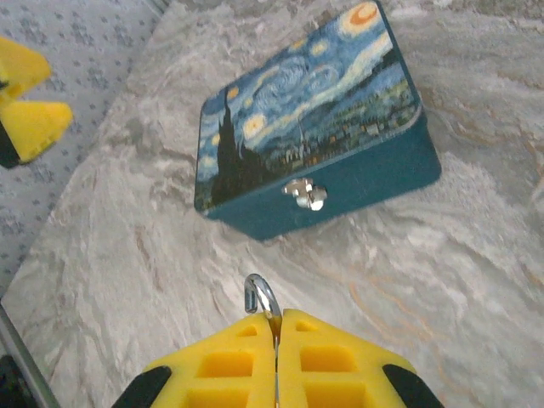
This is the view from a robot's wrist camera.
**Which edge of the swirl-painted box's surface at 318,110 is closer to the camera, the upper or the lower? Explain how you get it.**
Normal (right, down, forward): (-0.57, -0.39, -0.73)
Result: lower

